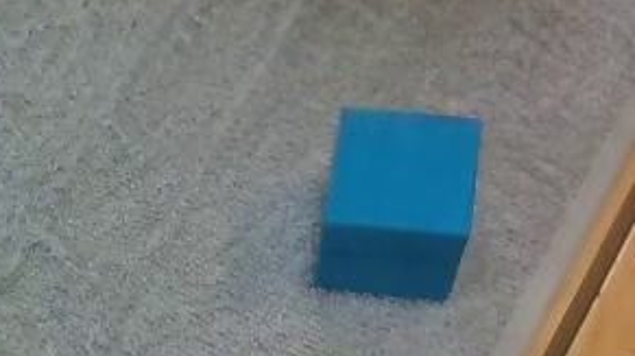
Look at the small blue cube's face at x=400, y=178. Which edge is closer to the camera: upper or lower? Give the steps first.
Normal (right, down, forward): x=0.02, y=-0.49, z=-0.87
Result: Lower
